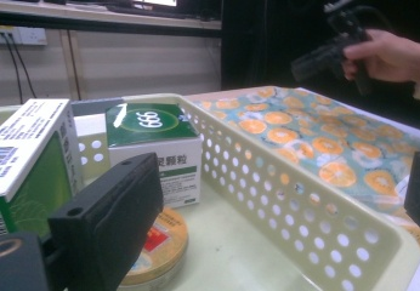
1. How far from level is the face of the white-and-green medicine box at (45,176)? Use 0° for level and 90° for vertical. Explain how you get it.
Normal (right, down, forward): [0.98, -0.06, 0.21]
Up: [0.07, -0.86, -0.50]
Result: 89°.
